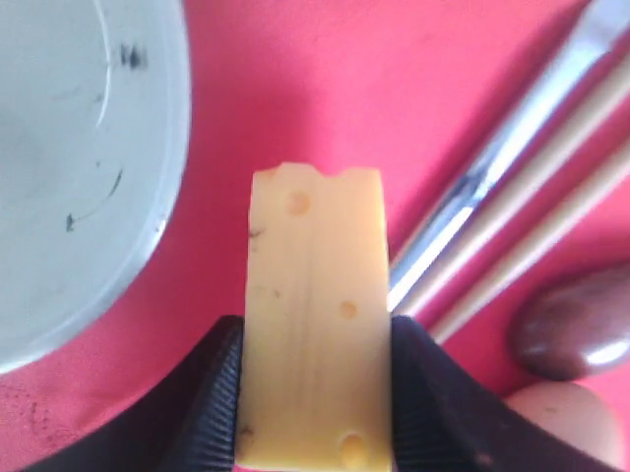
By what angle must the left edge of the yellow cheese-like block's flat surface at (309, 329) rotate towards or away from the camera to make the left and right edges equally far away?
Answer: Turn it away from the camera by 1 degree.
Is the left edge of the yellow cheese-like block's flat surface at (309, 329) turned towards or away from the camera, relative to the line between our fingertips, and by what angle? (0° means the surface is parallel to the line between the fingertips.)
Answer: Away from the camera by 1 degree.
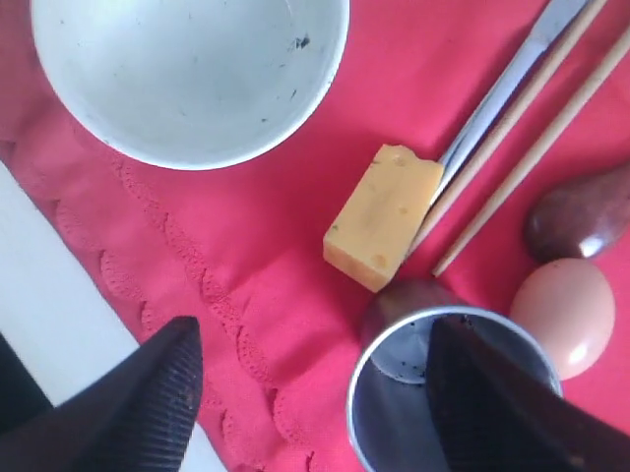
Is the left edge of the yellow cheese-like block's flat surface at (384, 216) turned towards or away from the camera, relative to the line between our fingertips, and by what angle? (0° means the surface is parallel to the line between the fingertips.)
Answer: Towards the camera by 7 degrees.
